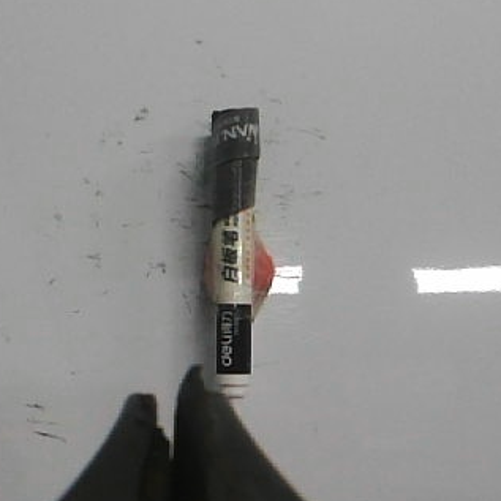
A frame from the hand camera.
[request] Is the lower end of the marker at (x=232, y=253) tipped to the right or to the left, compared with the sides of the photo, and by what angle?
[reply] 0°
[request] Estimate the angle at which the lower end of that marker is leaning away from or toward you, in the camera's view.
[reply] 6° toward
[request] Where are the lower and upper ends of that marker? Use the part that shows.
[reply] (x=232, y=397) and (x=233, y=108)
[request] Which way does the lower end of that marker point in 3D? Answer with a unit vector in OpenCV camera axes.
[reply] (0.00, 1.00, -0.10)
